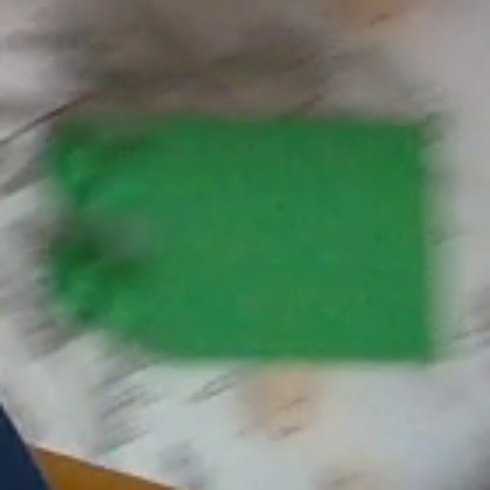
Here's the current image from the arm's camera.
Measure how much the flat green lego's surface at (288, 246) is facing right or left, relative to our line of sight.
Right by 26 degrees
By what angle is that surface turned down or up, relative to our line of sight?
Down by 5 degrees
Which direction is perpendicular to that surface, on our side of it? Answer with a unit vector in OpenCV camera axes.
(0.42, 0.08, -0.90)
